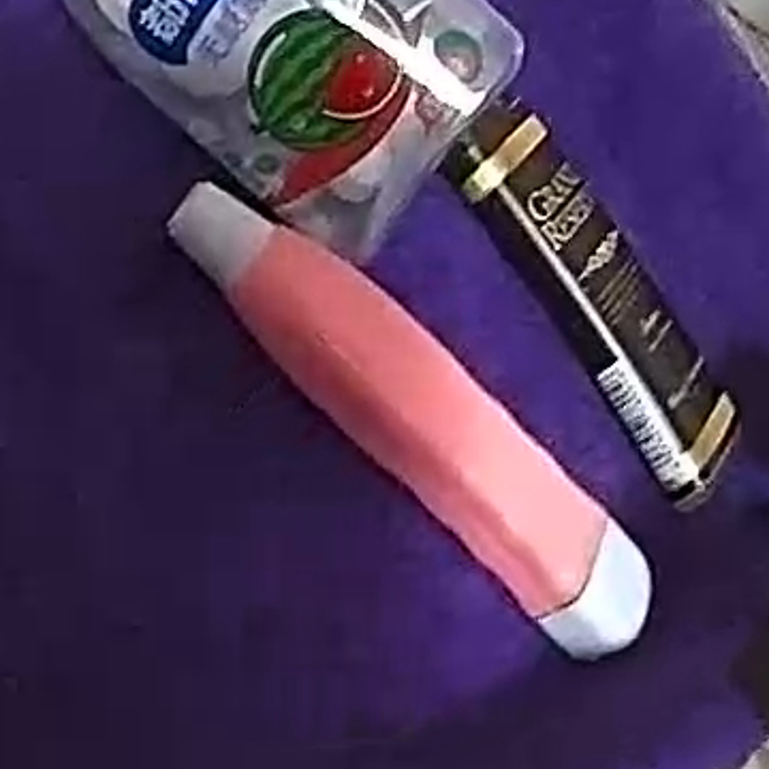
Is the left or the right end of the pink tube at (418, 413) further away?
right

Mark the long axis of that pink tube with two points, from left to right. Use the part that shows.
(185, 197) and (631, 642)

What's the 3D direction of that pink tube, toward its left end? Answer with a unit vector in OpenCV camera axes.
[-0.72, -0.64, -0.26]

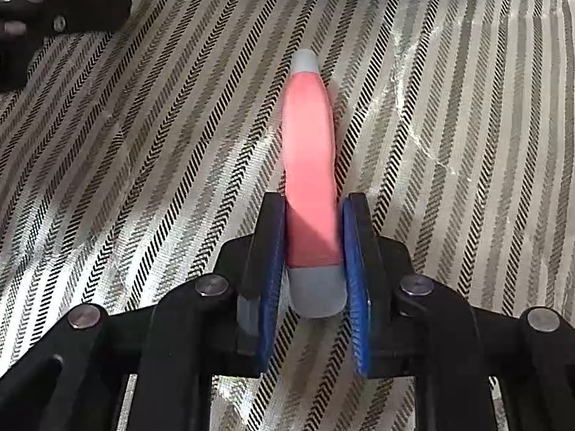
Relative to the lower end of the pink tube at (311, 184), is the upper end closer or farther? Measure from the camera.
farther

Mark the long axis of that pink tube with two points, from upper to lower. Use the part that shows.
(304, 49) and (318, 318)

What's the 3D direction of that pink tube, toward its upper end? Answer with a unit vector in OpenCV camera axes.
[-0.03, -0.99, 0.16]

